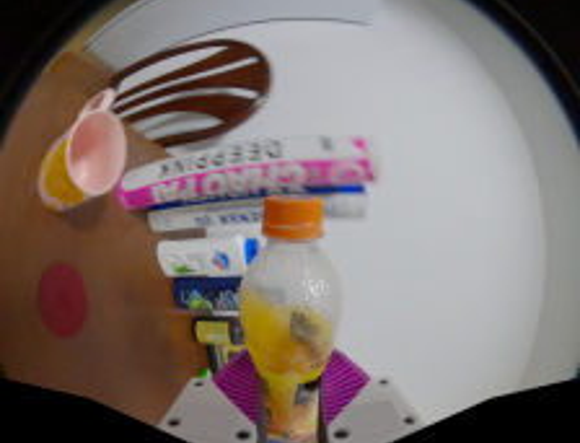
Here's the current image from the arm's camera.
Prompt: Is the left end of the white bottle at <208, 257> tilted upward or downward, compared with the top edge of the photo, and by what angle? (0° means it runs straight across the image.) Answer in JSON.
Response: {"direction": "down", "degrees": 4}

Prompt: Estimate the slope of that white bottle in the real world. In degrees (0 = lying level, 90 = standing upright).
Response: 89 degrees

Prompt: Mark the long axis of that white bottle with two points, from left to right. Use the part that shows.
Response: <159, 261> and <258, 254>

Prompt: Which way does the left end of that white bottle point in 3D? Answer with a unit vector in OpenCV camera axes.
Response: [-1.00, 0.06, 0.02]

